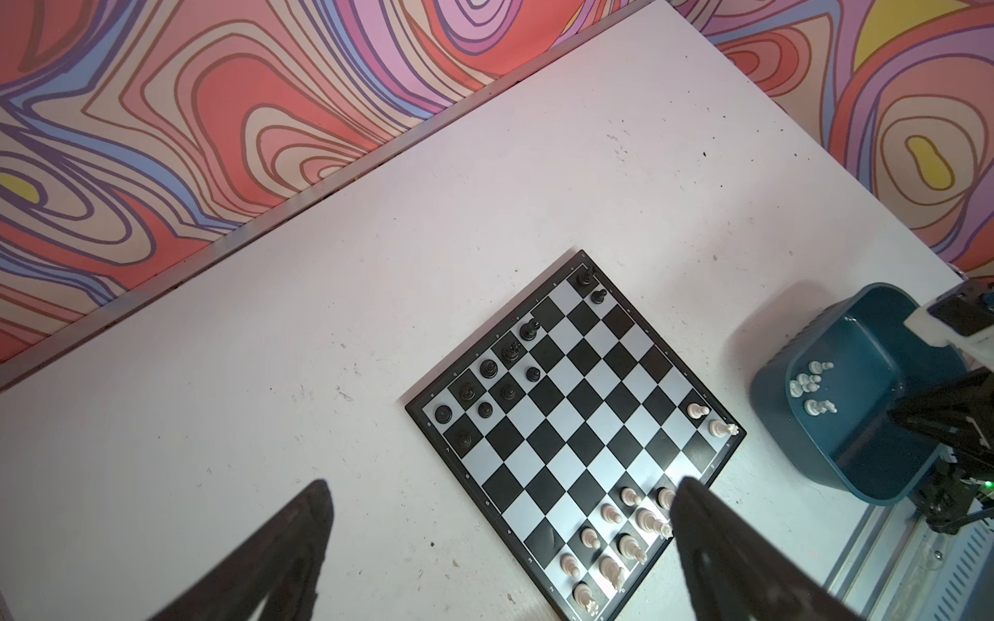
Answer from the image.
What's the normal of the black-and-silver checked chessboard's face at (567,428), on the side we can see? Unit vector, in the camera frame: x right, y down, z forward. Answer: (0.12, -0.28, -0.95)
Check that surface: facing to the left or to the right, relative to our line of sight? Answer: To the right
